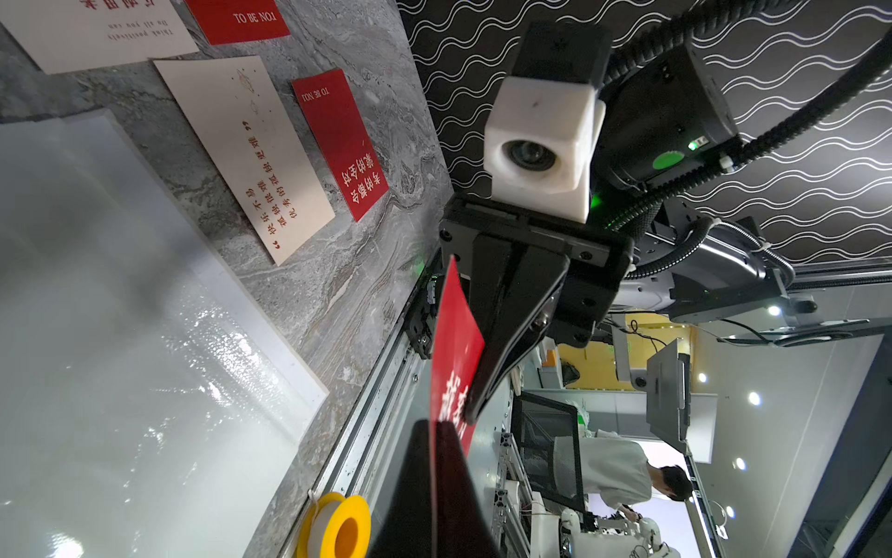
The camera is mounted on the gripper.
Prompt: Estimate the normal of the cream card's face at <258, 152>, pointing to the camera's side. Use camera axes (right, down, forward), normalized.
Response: [0.92, -0.12, -0.37]

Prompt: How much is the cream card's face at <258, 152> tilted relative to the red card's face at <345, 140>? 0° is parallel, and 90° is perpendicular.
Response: 2 deg

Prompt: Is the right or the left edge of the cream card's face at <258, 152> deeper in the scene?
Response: the right edge

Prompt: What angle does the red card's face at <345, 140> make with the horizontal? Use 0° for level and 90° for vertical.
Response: 1 deg

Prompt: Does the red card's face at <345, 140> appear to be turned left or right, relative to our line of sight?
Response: right

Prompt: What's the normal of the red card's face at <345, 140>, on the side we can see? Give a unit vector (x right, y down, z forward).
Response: [0.91, -0.10, -0.40]

